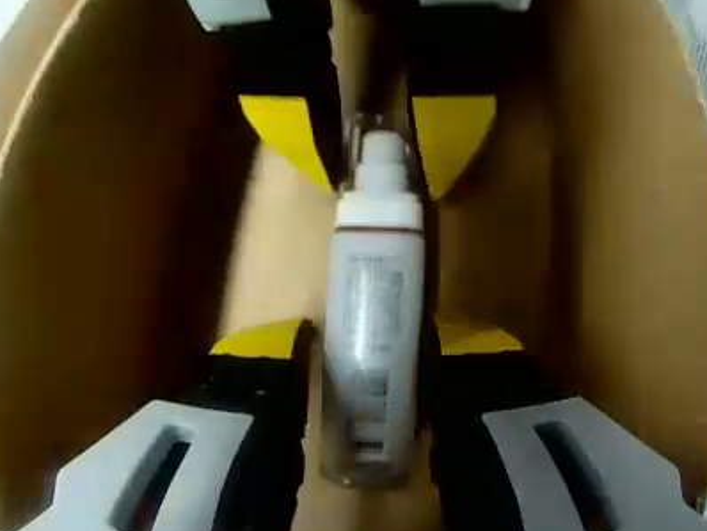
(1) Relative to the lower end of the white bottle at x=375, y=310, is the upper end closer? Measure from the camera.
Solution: No
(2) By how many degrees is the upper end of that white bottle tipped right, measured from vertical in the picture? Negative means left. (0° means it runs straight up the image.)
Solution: 3
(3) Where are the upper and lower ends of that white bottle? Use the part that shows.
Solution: x=382, y=130 and x=366, y=486
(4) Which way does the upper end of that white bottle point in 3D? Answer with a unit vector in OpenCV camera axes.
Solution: (0.06, -0.97, 0.24)
